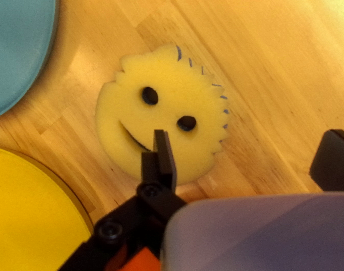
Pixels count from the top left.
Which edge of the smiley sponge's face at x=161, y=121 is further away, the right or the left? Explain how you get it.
Normal (right, down, forward): x=-0.17, y=0.29, z=-0.94
Result: the left edge
